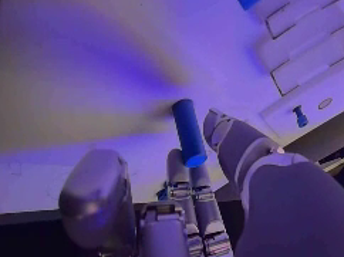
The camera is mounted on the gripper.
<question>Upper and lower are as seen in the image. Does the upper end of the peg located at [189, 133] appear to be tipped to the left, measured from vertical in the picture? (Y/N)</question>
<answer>Y</answer>
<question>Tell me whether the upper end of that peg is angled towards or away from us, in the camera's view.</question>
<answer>Away from us.</answer>
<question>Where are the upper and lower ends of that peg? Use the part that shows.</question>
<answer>[183, 99] and [196, 168]</answer>
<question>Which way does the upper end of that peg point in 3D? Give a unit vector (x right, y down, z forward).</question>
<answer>[-0.16, -0.82, 0.55]</answer>
